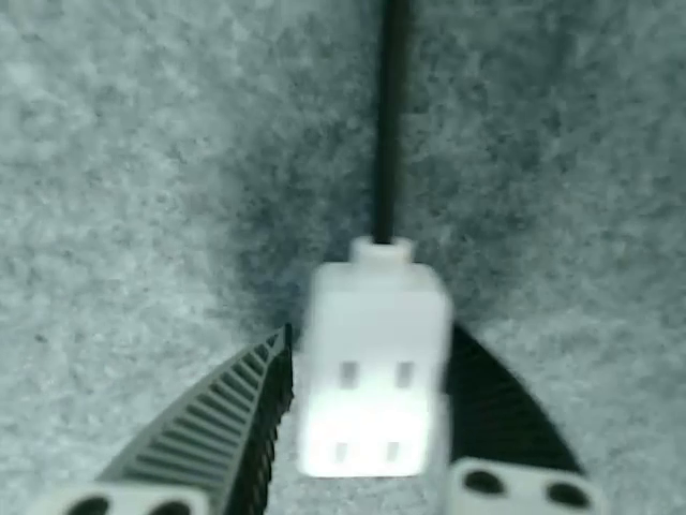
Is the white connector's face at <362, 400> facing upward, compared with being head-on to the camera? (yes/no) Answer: no
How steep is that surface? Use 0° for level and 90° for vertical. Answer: 4 deg
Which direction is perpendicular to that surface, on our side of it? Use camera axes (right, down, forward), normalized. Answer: (0.05, 0.36, -0.93)
